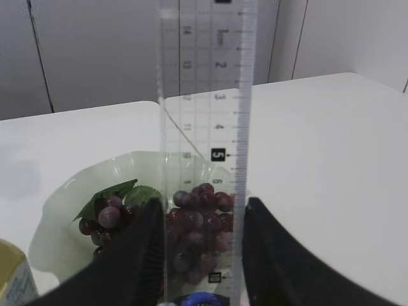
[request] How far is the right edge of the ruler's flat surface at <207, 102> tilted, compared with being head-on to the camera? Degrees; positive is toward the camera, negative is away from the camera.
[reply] 2
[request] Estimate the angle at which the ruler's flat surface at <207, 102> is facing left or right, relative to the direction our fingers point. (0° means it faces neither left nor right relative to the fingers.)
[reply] left by 4 deg
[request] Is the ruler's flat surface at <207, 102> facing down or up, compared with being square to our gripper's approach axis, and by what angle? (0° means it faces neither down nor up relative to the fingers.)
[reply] up by 11 deg
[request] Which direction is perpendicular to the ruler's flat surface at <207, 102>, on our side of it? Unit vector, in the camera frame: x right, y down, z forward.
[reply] [-0.04, 0.27, -0.96]
